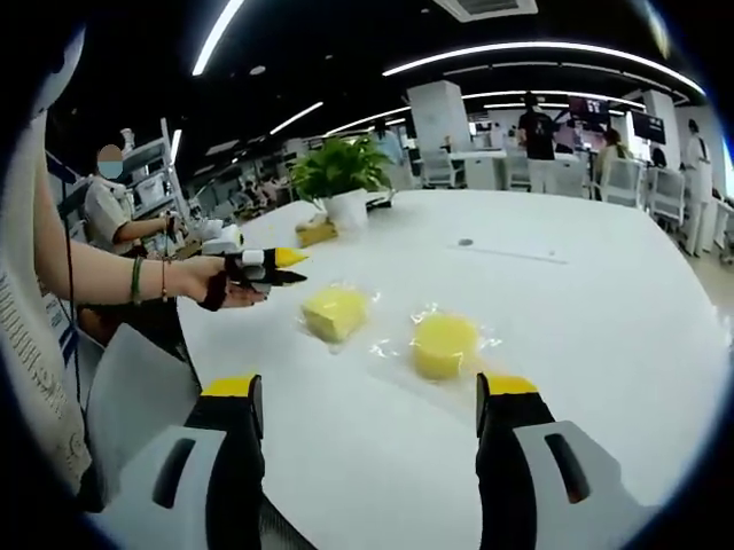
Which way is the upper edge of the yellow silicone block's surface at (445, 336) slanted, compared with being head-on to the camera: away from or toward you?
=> away from me
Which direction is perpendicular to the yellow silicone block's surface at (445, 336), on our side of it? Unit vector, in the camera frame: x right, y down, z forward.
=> x=-0.29, y=-0.82, z=-0.49
